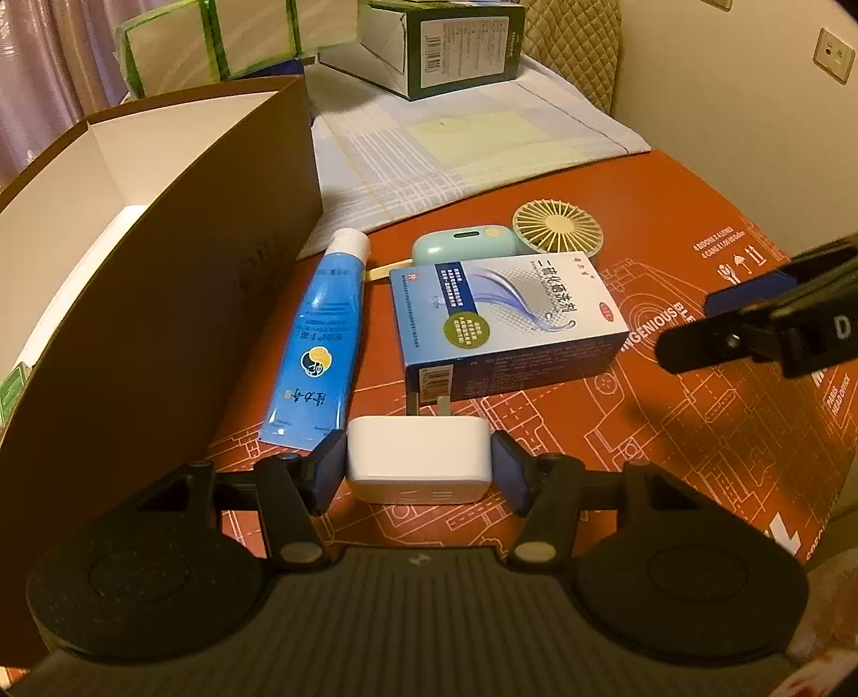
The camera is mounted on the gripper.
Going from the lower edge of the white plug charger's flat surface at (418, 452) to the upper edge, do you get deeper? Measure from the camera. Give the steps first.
Normal (right, down, forward): (-0.01, -0.51, -0.86)
Result: yes
